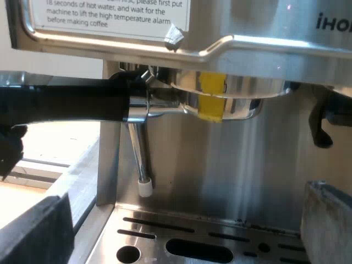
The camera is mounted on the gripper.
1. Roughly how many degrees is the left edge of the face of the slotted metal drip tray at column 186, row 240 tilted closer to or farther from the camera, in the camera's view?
7° closer
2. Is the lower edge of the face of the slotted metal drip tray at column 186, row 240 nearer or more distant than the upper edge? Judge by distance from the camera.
nearer
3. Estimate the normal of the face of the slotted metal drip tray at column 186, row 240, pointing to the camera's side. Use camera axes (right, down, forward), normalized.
x=0.07, y=-0.91, z=-0.41
